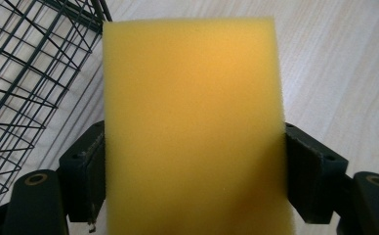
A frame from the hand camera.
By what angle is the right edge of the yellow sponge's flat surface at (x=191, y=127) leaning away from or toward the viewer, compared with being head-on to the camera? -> away by 6 deg
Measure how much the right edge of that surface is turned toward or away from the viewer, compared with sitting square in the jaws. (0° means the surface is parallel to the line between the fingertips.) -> away by 1 deg
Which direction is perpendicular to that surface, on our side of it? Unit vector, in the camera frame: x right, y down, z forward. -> [0.09, -0.02, -1.00]
